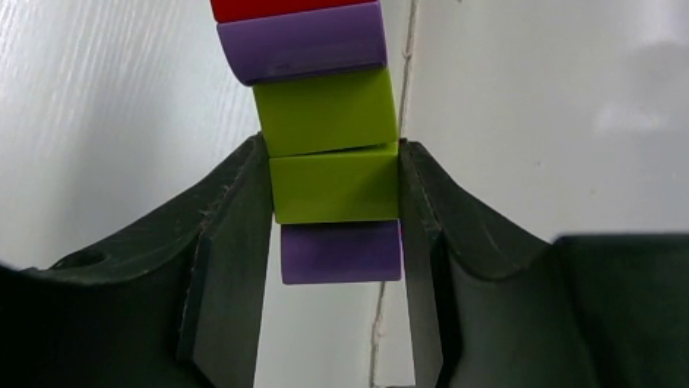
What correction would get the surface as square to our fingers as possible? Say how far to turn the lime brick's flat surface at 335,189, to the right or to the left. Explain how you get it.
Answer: Normal (right, down, forward): x=-0.04, y=0.56, z=-0.83
Fingers: x=0.01, y=-0.87, z=0.49
Result: Turn it 1 degree to the right
